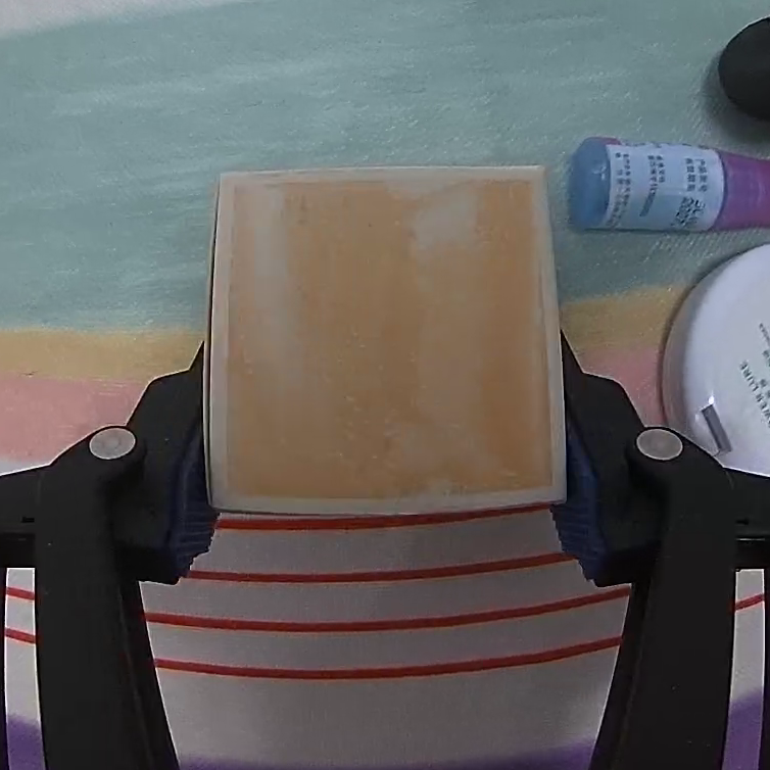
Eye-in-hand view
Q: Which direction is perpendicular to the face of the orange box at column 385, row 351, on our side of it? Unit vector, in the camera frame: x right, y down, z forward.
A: [-0.01, 0.01, -1.00]
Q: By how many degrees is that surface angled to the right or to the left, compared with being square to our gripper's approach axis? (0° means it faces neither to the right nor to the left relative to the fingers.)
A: To the left by 2 degrees
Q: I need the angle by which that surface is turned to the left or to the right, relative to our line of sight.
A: To the left by 1 degree
